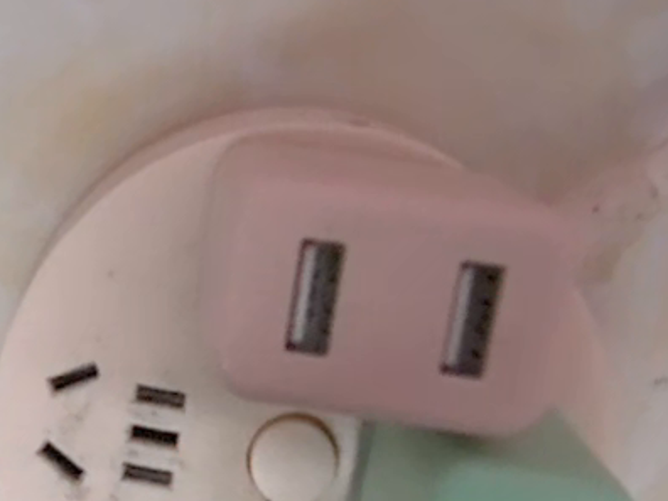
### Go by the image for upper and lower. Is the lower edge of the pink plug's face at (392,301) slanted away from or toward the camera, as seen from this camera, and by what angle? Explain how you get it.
Normal (right, down, forward): x=0.14, y=0.16, z=-0.98
Result: 12 degrees away

